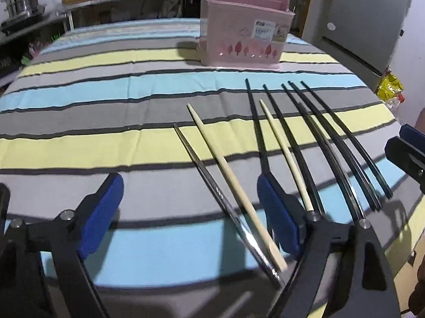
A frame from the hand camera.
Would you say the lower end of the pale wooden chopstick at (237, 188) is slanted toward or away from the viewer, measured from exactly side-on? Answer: toward the viewer
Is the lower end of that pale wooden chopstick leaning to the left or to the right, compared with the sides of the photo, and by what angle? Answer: to the right by 31°
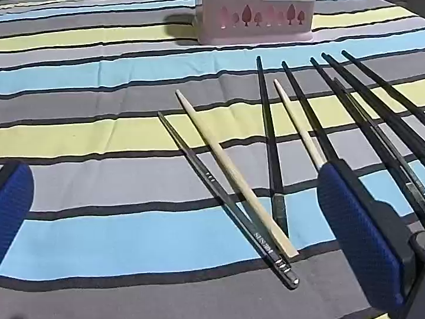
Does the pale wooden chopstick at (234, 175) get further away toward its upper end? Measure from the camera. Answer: yes
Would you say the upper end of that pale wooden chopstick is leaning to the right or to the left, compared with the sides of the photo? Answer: to the left
